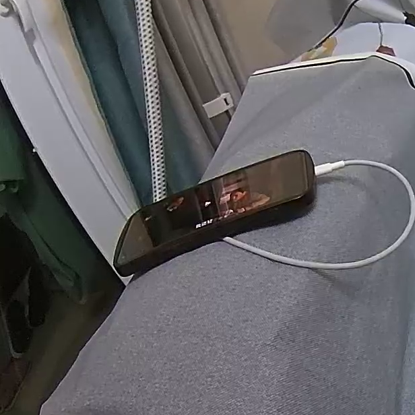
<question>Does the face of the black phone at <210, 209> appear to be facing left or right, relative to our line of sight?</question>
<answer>Left</answer>
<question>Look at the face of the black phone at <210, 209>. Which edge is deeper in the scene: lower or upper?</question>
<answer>Upper</answer>
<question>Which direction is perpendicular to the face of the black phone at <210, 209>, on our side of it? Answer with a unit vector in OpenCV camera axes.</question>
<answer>(-0.40, -0.79, -0.47)</answer>
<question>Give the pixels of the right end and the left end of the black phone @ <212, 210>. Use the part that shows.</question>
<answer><317, 177> and <110, 251></answer>
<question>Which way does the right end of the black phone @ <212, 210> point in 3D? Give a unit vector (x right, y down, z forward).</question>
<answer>(0.91, -0.28, -0.30)</answer>
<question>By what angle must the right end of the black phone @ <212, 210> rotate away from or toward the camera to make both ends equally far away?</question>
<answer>Turn it away from the camera by 18 degrees</answer>
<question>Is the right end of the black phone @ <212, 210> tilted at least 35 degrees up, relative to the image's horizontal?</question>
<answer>No</answer>
